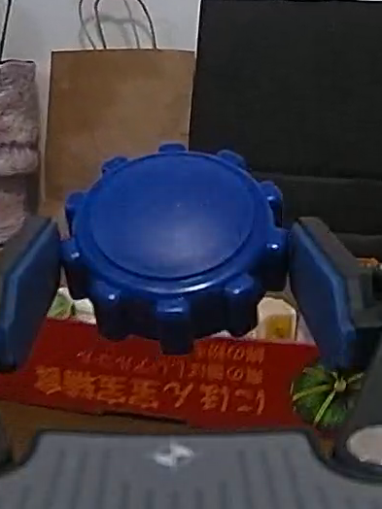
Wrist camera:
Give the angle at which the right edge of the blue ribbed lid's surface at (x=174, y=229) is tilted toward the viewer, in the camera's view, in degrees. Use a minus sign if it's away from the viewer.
3
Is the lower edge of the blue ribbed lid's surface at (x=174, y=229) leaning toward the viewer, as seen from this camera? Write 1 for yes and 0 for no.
1
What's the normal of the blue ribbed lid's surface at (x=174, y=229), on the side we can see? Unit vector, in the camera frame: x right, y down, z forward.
[-0.03, -0.57, -0.82]
